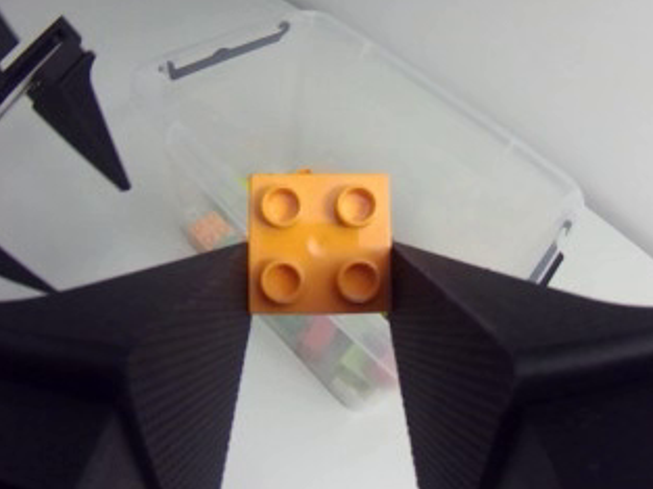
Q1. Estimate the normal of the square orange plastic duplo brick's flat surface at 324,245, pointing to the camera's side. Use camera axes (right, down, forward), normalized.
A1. x=0.06, y=0.06, z=-1.00

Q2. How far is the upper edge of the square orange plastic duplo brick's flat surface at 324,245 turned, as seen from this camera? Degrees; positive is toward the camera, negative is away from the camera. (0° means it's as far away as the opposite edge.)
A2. 4

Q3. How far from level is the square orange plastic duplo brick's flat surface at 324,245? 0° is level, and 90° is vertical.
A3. 38°

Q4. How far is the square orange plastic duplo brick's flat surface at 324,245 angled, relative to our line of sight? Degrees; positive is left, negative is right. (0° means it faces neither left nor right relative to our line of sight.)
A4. -3

